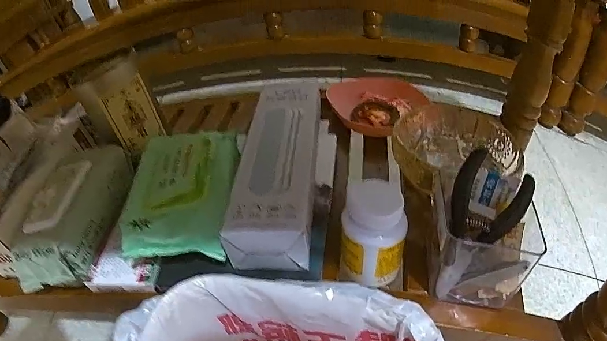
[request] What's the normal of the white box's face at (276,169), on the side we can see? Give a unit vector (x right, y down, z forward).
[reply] x=-0.07, y=-0.75, z=-0.66
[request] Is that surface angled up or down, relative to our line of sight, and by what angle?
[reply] up by 49 deg
